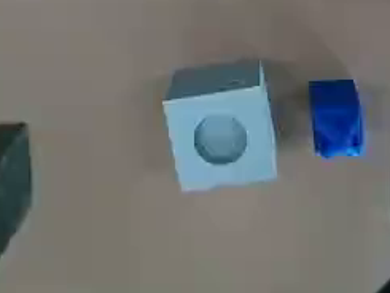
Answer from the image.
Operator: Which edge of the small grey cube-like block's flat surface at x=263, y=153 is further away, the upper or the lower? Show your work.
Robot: Normal (right, down, forward): [-0.08, 0.46, -0.88]
Result: The lower edge.
